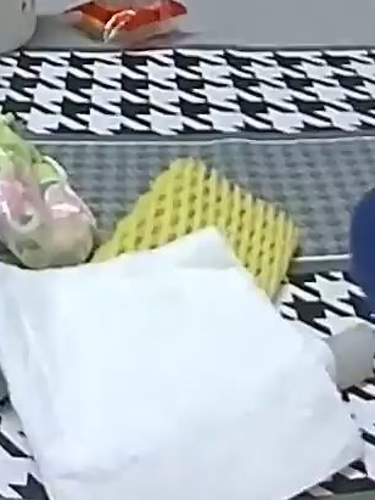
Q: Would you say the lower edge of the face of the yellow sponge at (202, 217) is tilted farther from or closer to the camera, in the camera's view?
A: closer
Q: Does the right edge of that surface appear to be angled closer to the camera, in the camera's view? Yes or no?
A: no
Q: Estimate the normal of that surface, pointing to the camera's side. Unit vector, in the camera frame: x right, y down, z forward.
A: x=0.35, y=-0.59, z=-0.73
